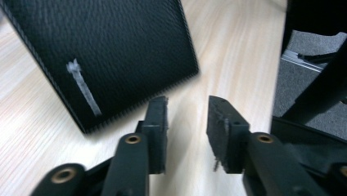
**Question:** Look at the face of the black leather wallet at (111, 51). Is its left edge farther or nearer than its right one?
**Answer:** Nearer.

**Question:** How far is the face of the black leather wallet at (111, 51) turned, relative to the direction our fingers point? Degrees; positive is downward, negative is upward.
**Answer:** -14

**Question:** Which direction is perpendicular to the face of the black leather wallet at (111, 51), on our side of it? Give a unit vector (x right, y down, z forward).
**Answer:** (0.46, 0.05, -0.88)

